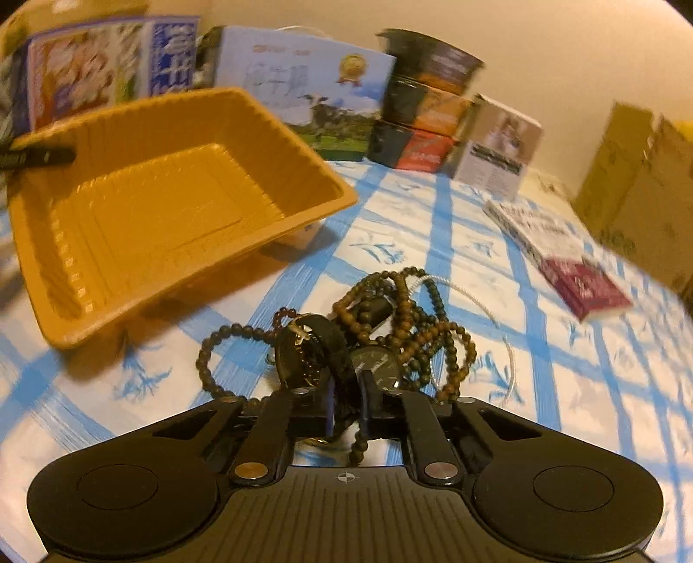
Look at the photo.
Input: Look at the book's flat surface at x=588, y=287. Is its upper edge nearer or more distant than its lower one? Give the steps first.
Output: Normal (right, down, forward): x=0.21, y=-0.74, z=-0.63
Result: More distant
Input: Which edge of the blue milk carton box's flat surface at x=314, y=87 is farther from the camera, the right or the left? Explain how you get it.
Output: Normal (right, down, forward): x=0.51, y=0.63, z=-0.59
Result: The right edge
